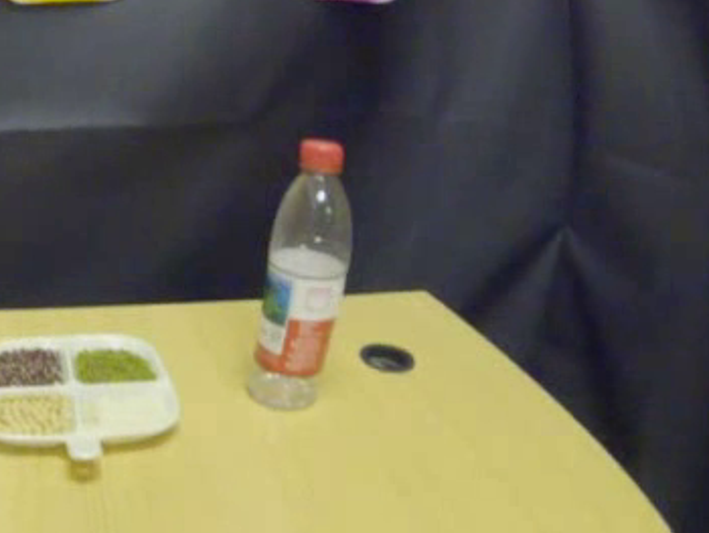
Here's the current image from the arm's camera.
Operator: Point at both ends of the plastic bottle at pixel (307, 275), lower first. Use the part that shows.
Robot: (279, 408) and (320, 139)
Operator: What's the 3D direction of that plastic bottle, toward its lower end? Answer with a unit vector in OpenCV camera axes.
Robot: (-0.16, 0.97, 0.19)
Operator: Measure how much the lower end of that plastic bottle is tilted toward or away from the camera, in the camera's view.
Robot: 13° away
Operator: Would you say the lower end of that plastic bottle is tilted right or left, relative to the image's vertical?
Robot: Left
